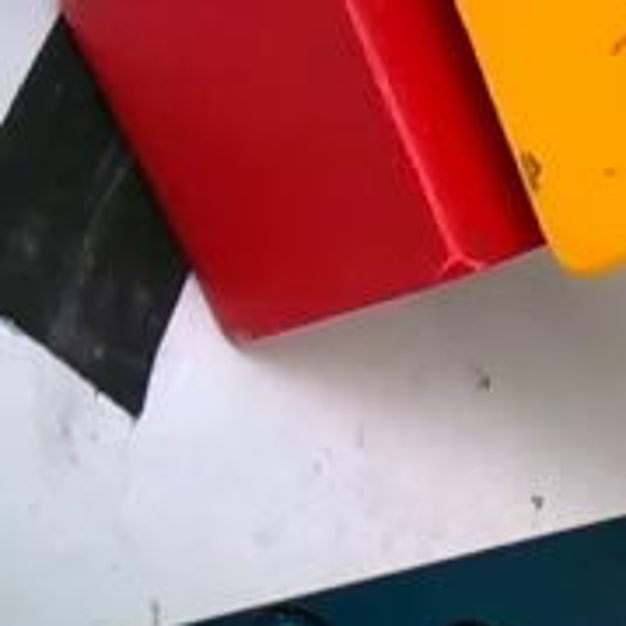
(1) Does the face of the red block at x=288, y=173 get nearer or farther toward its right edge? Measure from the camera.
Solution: nearer
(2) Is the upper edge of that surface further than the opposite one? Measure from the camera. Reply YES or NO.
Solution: NO
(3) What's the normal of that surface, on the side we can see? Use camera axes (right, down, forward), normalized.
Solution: x=-0.65, y=0.26, z=-0.72
